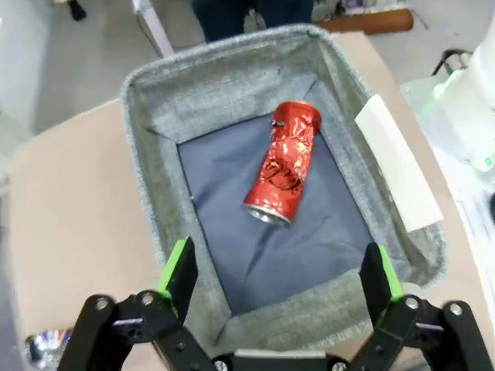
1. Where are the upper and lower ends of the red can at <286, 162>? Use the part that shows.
<302, 102> and <269, 222>
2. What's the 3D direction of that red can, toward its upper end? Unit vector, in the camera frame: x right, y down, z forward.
(0.29, -0.91, 0.30)
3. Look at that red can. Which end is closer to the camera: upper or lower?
the lower end
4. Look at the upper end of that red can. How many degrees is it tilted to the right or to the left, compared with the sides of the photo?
to the right by 15 degrees
